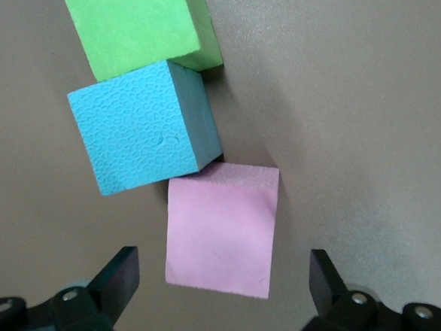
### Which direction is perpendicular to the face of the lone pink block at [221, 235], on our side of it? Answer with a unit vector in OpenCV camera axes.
x=-0.18, y=0.21, z=-0.96

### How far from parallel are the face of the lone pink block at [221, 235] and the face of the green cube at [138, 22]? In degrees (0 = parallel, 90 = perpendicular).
1°

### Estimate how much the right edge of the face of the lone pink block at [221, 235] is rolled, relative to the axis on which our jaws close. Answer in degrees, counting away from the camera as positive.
-6

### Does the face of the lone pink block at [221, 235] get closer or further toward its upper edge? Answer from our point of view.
Closer

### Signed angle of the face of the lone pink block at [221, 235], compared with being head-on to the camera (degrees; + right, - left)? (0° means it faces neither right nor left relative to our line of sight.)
-11

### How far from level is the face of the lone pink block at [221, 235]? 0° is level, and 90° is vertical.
1°

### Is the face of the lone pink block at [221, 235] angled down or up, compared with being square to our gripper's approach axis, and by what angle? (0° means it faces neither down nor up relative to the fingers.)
5° down

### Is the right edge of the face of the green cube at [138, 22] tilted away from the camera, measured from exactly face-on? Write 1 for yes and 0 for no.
0

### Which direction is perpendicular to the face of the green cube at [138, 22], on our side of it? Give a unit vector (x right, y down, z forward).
x=-0.19, y=0.21, z=-0.96

